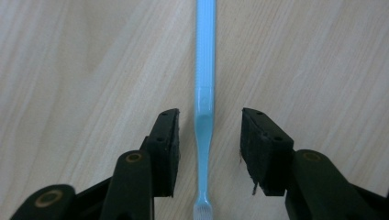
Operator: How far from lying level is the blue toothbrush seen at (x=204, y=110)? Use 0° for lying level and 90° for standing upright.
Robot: 2°
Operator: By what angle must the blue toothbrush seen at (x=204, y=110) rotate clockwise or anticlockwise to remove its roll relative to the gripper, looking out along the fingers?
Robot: turn it anticlockwise by 1°
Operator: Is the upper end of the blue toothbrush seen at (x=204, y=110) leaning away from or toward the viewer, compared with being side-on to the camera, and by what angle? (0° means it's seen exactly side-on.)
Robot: toward by 2°
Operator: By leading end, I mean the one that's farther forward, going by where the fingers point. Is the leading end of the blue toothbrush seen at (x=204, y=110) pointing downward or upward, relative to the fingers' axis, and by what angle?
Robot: up by 73°
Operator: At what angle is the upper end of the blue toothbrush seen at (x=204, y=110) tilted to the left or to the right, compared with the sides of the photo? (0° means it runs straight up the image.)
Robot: right by 2°
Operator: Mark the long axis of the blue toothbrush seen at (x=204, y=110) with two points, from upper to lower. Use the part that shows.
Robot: (x=207, y=0) and (x=201, y=219)
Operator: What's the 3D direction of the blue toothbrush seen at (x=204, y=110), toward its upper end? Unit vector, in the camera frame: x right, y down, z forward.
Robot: x=0.02, y=-1.00, z=-0.03
